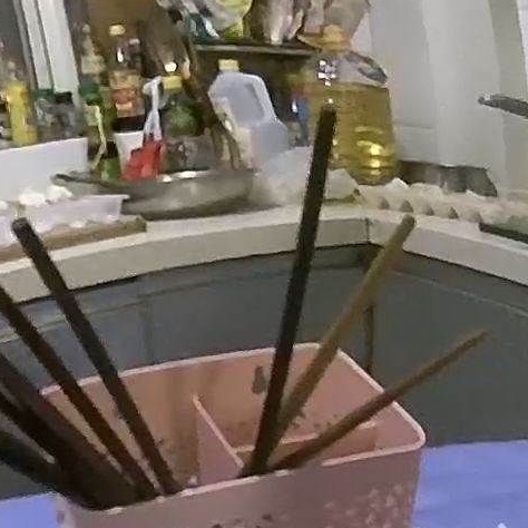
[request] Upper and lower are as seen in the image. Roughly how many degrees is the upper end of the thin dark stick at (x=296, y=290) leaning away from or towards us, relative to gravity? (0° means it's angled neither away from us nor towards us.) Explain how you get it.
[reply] Ends: upper (x=329, y=105); lower (x=256, y=478)
Axis, lower to upper (right, down, forward): x=0.15, y=-0.88, z=-0.46
Up: x=-0.02, y=-0.98, z=-0.20
Result: towards us by 16 degrees
